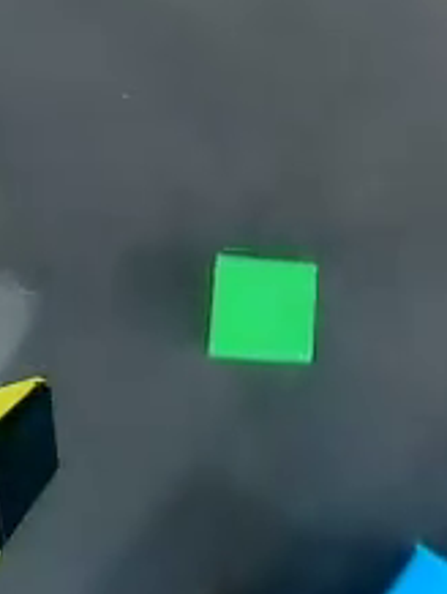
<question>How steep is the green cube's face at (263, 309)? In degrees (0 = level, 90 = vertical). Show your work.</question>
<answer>Normal (right, down, forward): x=0.00, y=-0.03, z=-1.00
Up: x=-0.01, y=-0.09, z=-1.00
Result: 4°.</answer>
